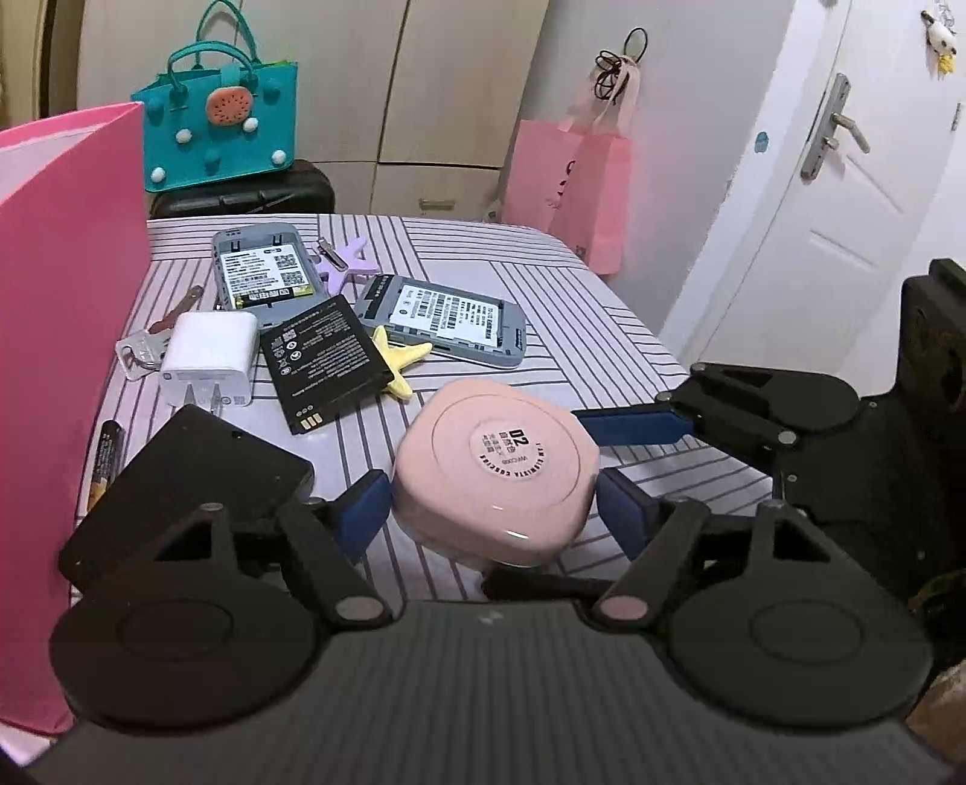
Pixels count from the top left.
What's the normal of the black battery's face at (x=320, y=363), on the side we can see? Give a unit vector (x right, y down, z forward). x=-0.07, y=-0.58, z=-0.81
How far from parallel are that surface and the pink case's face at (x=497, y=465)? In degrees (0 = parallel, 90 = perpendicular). 16 degrees
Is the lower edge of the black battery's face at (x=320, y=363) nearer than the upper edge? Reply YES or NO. YES
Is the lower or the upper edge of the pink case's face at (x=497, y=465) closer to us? lower
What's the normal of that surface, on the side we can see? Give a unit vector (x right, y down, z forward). x=0.18, y=-0.66, z=-0.73
